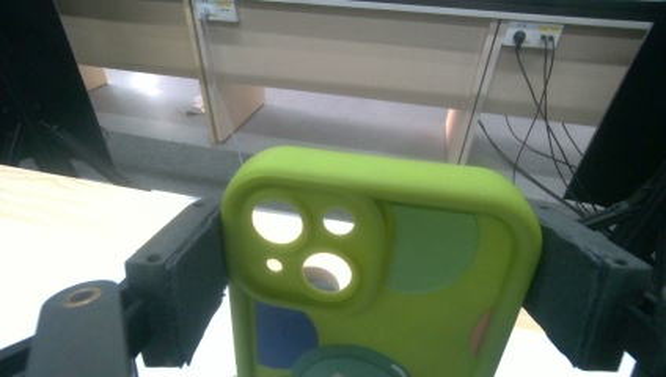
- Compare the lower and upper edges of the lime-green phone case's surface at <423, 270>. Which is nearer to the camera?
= upper
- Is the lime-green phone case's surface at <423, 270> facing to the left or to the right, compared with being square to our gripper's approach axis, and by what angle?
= left by 7°
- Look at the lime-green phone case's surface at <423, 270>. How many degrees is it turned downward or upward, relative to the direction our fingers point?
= down by 1°
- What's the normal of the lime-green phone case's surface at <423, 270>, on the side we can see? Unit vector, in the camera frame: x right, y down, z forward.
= [-0.11, 0.32, -0.94]
